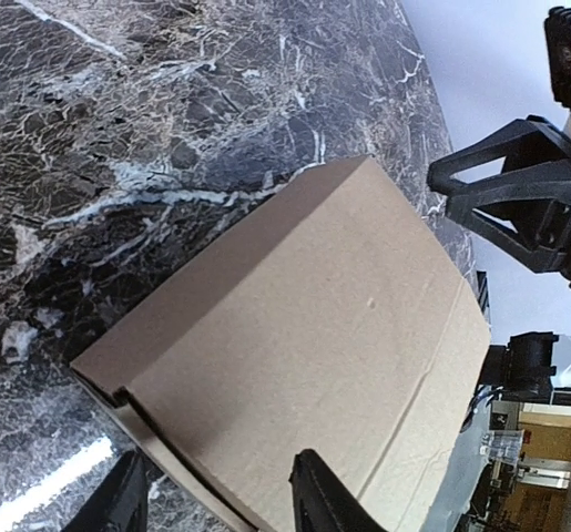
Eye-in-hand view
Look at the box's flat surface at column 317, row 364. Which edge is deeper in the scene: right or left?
Right

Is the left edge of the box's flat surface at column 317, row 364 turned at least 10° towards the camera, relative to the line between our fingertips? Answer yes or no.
Yes

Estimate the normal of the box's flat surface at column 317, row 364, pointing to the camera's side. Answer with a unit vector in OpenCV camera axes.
[0.59, -0.28, -0.76]

